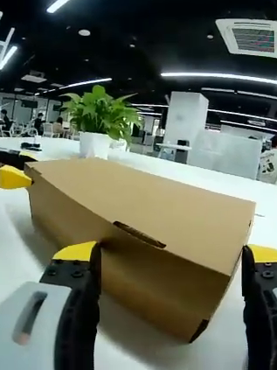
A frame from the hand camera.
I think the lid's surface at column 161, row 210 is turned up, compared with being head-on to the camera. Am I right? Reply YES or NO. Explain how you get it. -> Normal (right, down, forward): (0.08, -0.94, -0.32)
Result: YES
